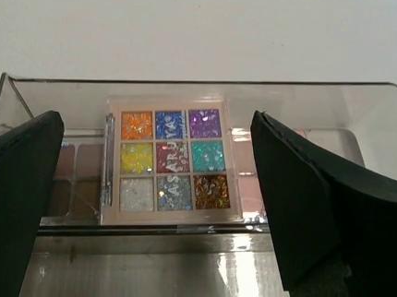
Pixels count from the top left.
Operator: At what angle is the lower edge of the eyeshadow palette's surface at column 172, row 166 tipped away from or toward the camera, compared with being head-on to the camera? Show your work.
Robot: Normal (right, down, forward): (0.11, -0.35, -0.93)
Result: 17° toward the camera
